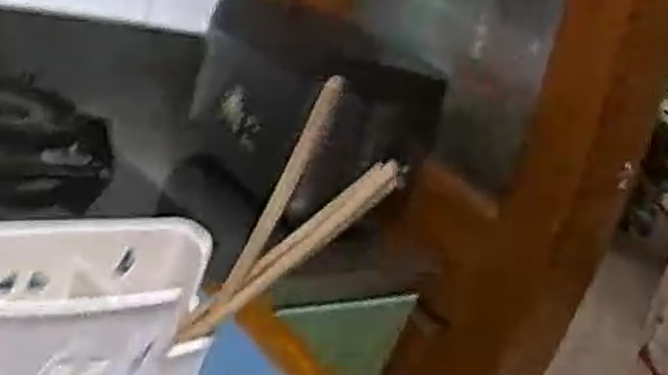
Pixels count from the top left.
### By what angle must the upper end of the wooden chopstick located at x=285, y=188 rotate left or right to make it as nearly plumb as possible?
turn it 9 degrees left

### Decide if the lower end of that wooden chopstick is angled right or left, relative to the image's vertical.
left

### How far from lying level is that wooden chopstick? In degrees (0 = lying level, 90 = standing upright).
77 degrees

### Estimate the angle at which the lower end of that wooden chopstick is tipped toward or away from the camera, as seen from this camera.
7 degrees away

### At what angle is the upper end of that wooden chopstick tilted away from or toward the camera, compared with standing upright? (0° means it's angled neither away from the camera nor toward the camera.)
9 degrees away

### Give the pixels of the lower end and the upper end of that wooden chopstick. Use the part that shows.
x=226, y=297 and x=338, y=76

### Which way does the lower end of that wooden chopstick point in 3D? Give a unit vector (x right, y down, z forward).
(-0.49, 0.87, 0.09)

